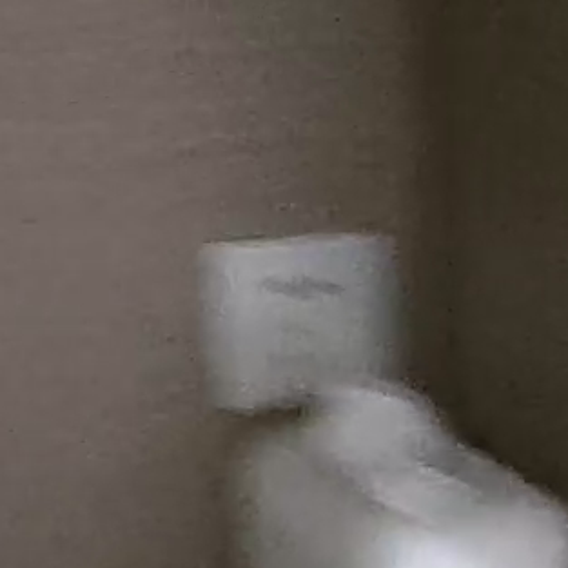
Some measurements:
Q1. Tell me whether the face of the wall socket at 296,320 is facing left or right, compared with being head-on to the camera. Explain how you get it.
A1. Normal (right, down, forward): [0.30, 0.14, -0.94]
Result: Right.

